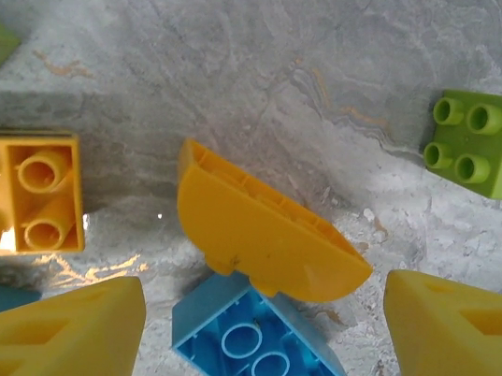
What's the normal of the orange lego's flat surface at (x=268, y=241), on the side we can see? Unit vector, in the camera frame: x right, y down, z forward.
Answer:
[0.15, 0.39, -0.91]
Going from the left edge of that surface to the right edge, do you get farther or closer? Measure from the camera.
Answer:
Farther.
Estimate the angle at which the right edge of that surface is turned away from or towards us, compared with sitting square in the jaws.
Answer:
10 degrees away.
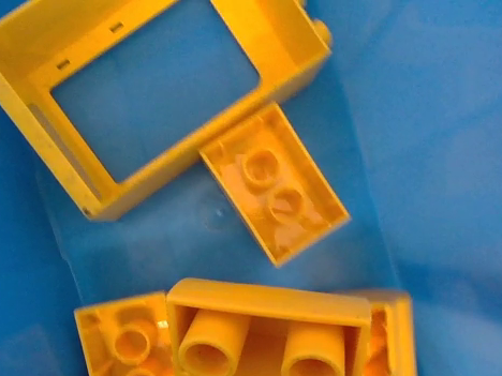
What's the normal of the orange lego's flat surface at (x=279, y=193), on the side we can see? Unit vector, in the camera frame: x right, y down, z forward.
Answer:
[-0.02, -0.06, -1.00]
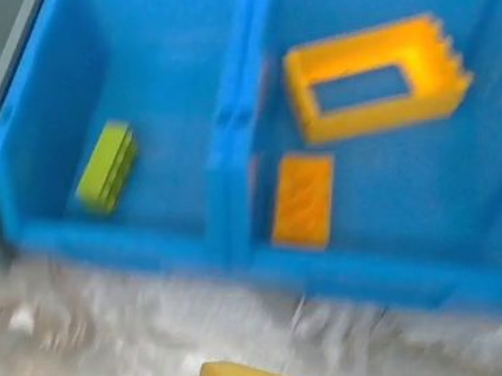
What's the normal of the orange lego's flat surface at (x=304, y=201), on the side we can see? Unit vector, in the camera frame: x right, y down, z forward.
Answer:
[-0.03, -0.51, -0.86]
